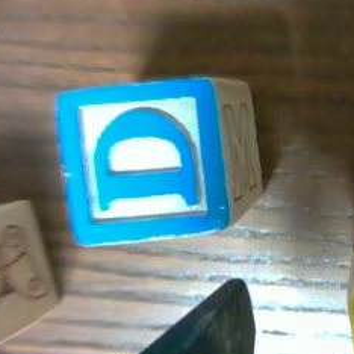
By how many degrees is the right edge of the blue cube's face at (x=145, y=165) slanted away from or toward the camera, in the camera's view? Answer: 24 degrees toward the camera
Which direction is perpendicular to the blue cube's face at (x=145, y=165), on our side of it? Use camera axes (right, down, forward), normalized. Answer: (-0.35, 0.13, -0.93)
